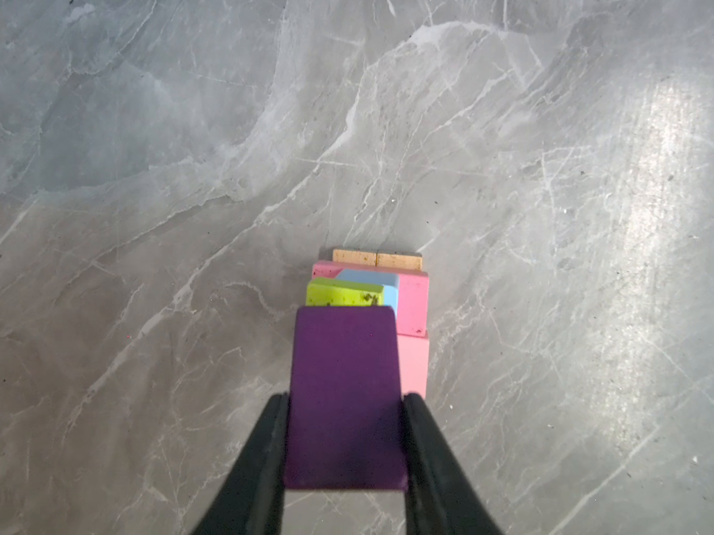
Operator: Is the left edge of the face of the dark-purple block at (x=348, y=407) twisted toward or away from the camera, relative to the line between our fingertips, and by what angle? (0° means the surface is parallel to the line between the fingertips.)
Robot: Away by 3 degrees.
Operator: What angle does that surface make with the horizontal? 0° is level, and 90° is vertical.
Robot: 35 degrees.
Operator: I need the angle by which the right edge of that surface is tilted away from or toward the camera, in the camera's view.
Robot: Toward by 2 degrees.
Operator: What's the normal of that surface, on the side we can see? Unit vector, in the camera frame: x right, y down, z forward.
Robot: (-0.02, -0.43, -0.90)
